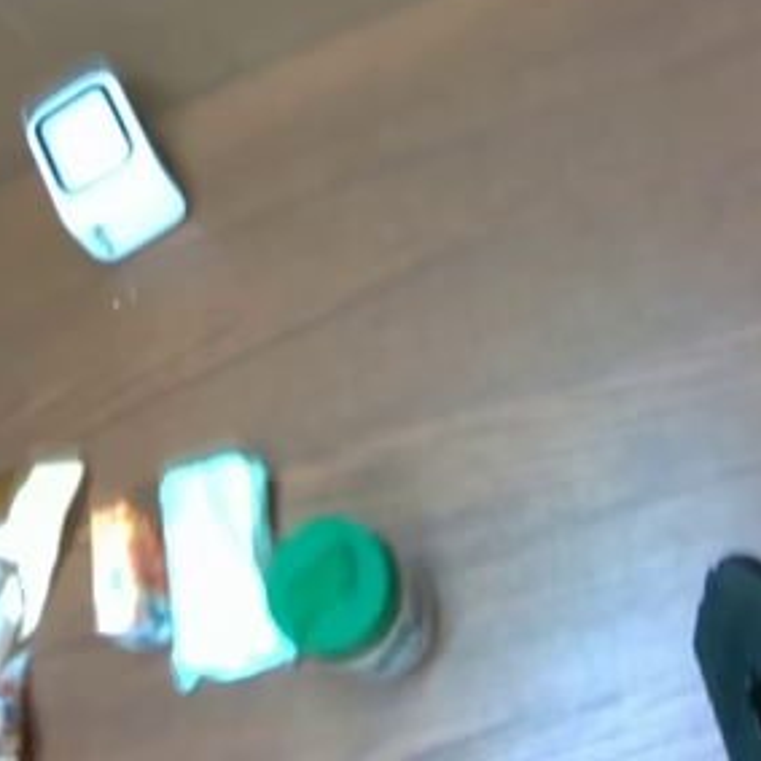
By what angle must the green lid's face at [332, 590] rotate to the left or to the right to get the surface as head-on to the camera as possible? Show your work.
Normal (right, down, forward): [-0.32, -0.41, -0.86]
Result: turn it right by 22 degrees
